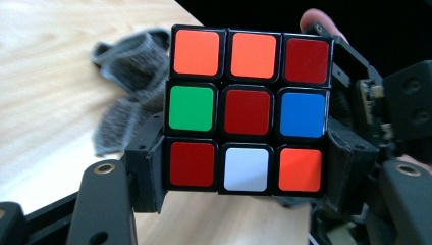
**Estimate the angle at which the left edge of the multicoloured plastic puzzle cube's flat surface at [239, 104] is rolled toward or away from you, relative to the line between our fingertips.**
away from me by 4 degrees

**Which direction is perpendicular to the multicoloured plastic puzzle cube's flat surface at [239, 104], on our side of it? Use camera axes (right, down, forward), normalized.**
(-0.06, 0.09, -0.99)

